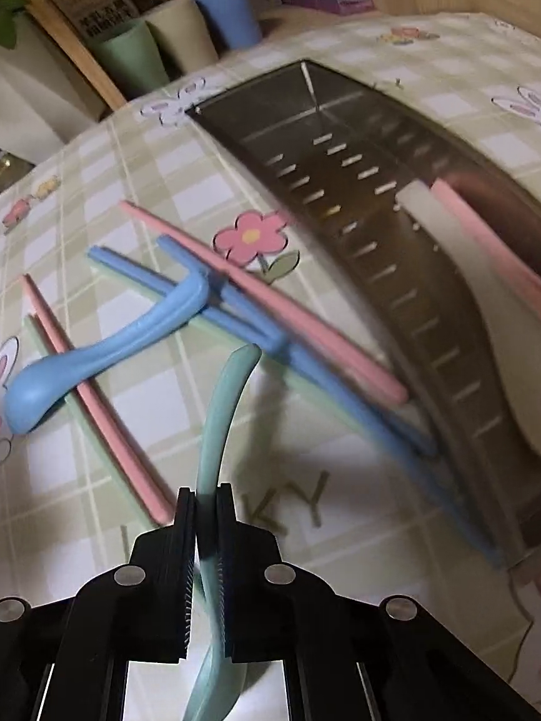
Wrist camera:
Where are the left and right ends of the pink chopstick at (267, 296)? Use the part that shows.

(121, 202) and (403, 404)

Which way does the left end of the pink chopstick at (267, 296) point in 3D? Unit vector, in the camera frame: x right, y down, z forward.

(-0.67, -0.58, 0.46)

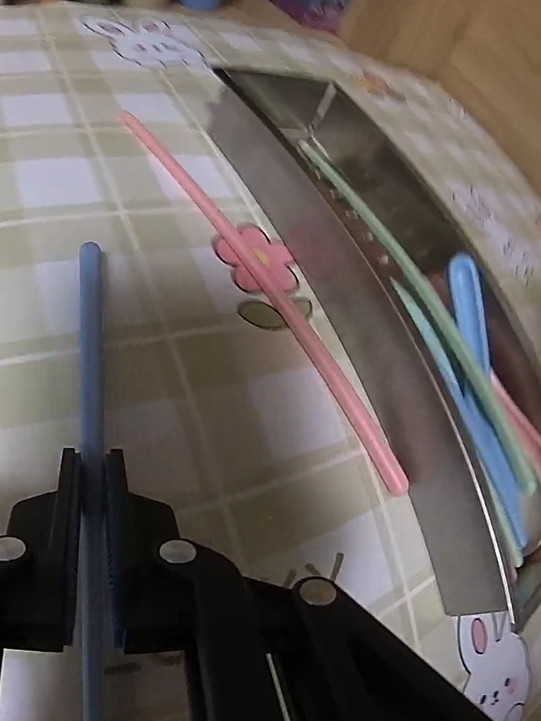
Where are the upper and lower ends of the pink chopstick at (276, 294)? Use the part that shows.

(122, 112) and (402, 494)

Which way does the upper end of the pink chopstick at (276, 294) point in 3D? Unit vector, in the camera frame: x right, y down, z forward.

(-0.56, -0.82, 0.15)

